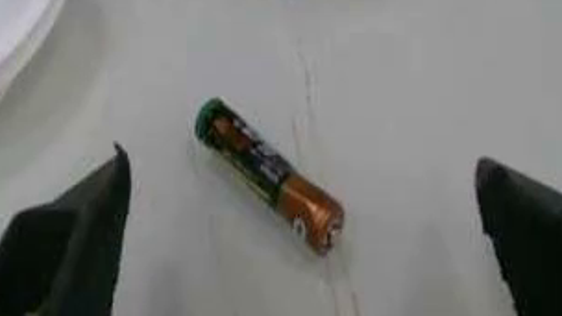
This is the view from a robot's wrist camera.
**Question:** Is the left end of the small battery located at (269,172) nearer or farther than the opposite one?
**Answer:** Farther

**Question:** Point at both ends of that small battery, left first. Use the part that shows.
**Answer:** (201,107) and (337,238)

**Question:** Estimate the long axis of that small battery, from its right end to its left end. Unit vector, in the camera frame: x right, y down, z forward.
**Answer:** (-0.71, -0.49, 0.51)

